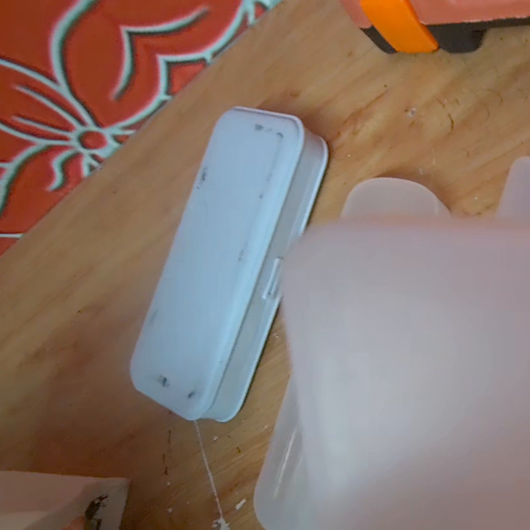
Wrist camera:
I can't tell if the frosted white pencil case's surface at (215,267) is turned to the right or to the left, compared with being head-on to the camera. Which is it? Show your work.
Normal (right, down, forward): x=-0.74, y=-0.31, z=-0.60
Result: Left

